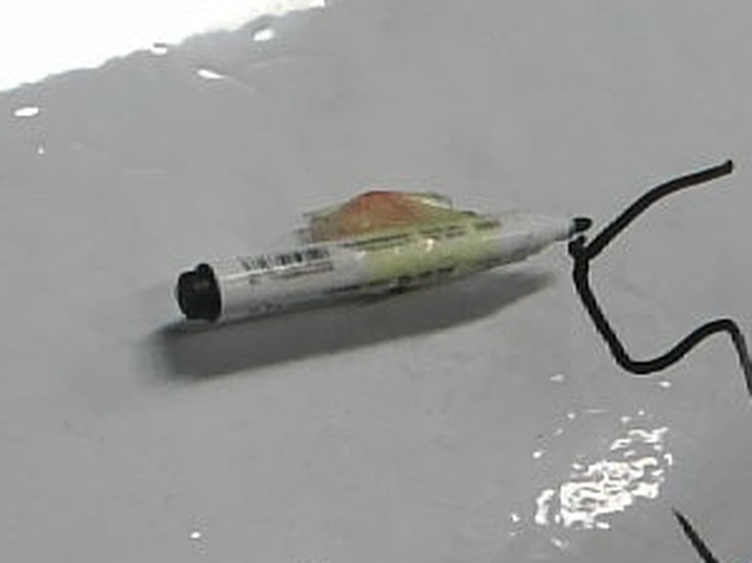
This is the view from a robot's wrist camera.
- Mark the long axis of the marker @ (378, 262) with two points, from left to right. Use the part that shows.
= (177, 301) and (589, 221)
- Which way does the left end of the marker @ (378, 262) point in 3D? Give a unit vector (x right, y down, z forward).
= x=-0.87, y=0.17, z=-0.46
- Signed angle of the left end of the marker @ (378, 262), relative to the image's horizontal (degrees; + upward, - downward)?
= -11
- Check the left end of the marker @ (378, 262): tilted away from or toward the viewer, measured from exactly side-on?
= Toward.
